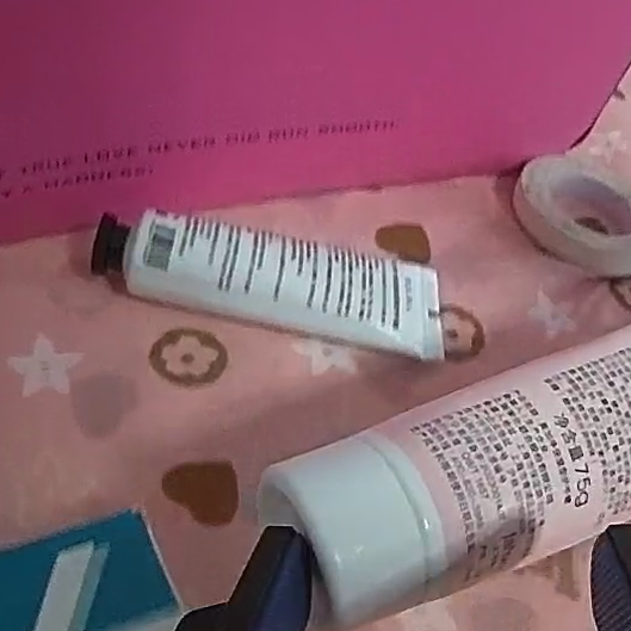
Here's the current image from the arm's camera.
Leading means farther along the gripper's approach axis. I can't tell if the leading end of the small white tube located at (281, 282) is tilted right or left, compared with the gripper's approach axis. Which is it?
right
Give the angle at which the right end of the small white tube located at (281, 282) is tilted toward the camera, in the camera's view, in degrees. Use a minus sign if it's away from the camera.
-12
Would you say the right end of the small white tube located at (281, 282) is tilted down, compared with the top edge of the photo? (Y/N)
Y
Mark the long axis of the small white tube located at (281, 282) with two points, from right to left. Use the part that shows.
(469, 326) and (93, 239)
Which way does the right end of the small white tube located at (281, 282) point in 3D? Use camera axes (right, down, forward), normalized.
(0.95, 0.21, 0.24)
